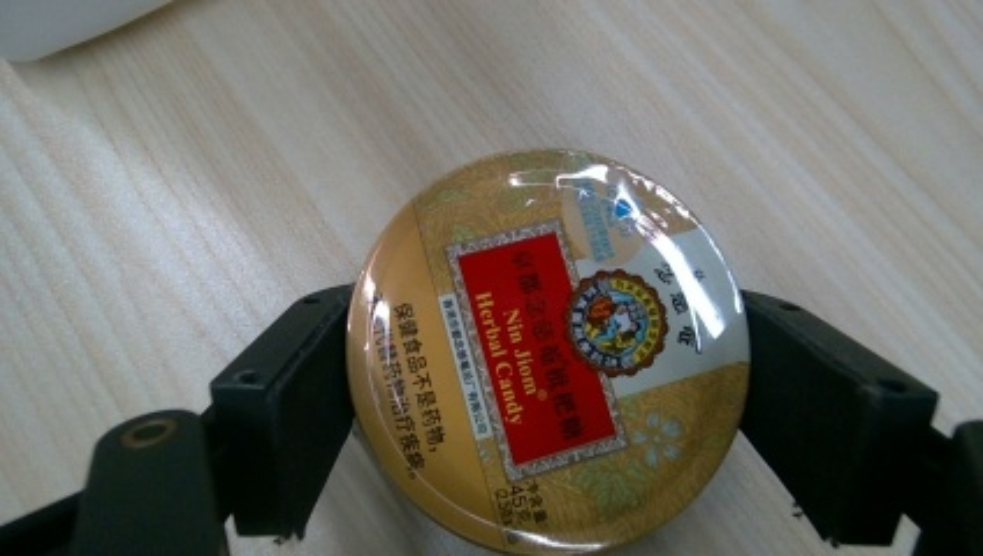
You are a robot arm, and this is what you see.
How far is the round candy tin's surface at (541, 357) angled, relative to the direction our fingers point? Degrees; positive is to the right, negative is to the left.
3
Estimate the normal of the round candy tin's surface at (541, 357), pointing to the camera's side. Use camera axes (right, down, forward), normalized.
(0.05, -0.16, -0.99)
